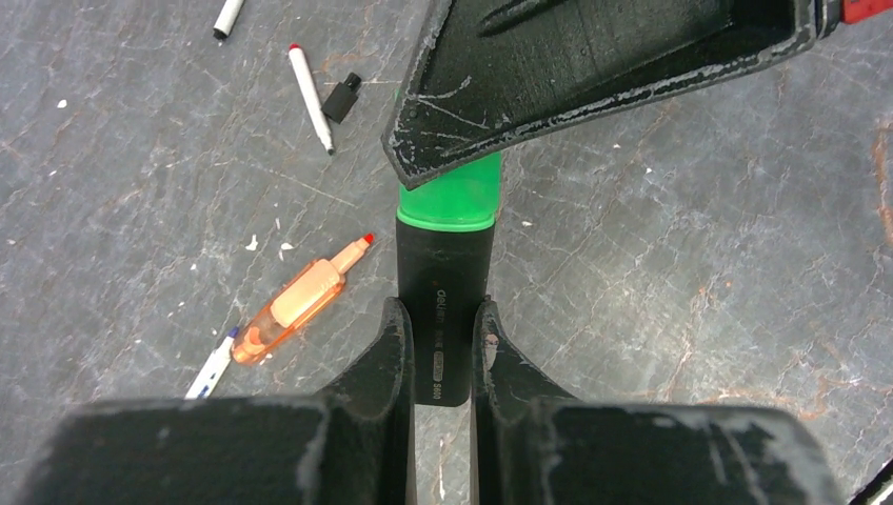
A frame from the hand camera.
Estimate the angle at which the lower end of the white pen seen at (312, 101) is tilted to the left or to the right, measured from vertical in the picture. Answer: 19° right.
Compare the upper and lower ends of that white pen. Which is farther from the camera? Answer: Upper.
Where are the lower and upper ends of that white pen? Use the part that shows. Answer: (330, 154) and (293, 44)
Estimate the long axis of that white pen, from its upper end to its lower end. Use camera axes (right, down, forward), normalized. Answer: [0.35, 0.92, -0.17]
